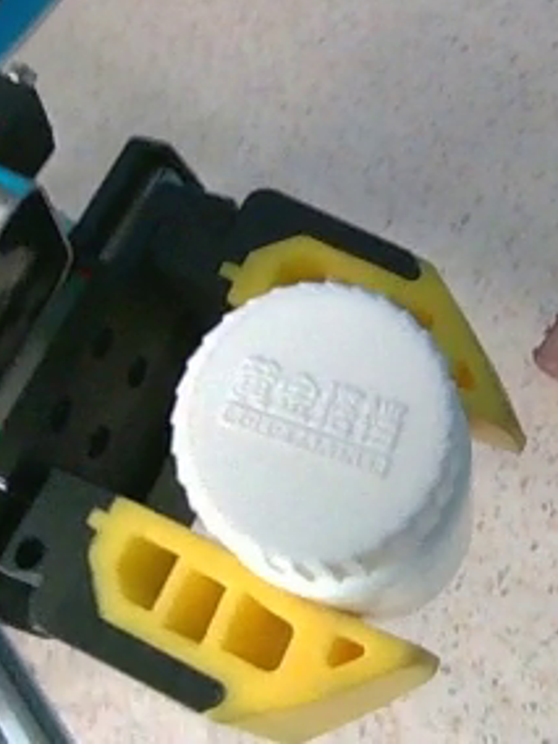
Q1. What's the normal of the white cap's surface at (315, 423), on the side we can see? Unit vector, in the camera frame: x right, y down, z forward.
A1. (-0.11, -0.26, -0.96)

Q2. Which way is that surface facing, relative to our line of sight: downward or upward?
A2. Up.

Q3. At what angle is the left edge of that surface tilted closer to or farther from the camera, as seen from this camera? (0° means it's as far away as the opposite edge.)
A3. 4° farther.

